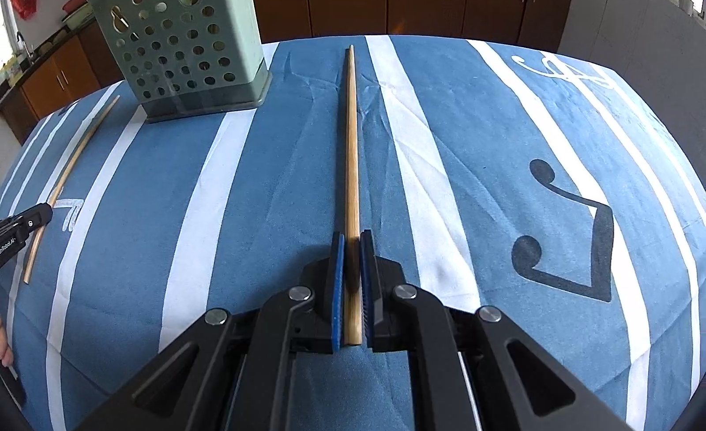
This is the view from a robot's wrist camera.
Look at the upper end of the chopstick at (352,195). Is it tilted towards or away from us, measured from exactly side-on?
away
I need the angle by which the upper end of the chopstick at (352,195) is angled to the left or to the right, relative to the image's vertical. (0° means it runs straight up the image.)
0°
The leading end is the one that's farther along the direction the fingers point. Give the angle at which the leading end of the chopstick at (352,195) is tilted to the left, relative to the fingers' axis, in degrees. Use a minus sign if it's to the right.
1
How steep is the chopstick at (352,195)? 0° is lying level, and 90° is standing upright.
0°
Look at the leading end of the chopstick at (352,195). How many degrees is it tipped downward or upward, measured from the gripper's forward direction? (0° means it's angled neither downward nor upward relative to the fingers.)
up by 35°
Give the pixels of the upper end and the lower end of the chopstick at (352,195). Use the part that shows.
(351,45) and (353,345)
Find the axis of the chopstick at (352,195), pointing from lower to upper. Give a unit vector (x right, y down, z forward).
x=-0.01, y=-0.86, z=0.51
